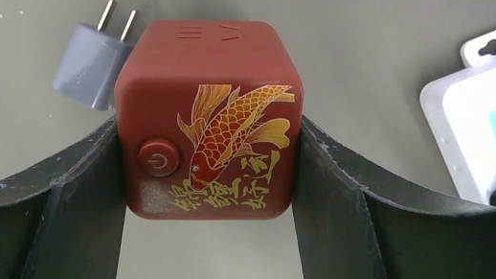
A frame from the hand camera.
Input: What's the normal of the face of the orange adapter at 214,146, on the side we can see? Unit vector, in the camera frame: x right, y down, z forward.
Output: [0.06, 0.47, -0.88]
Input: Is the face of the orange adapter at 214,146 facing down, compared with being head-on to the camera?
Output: yes
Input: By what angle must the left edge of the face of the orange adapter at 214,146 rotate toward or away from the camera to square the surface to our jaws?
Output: turn it toward the camera by 1°
